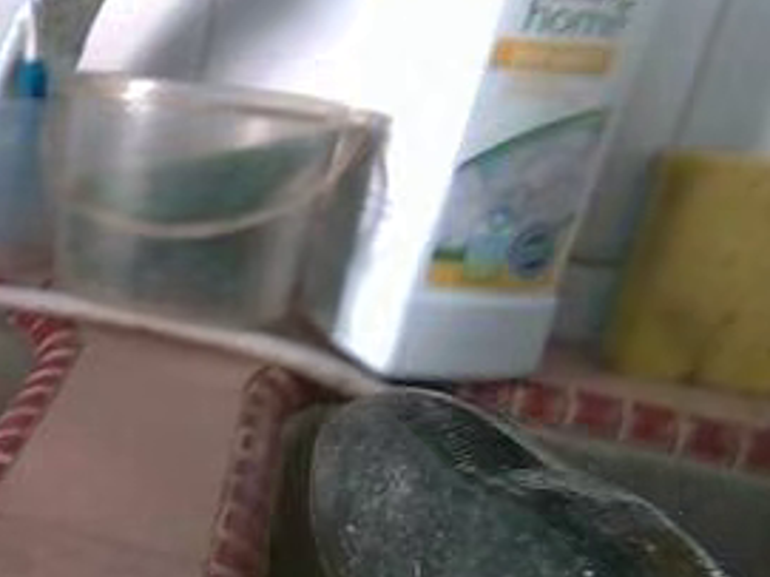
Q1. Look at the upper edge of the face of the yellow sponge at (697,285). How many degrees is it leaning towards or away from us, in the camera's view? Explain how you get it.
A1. Normal (right, down, forward): x=0.06, y=0.22, z=-0.97
Result: 13° towards us

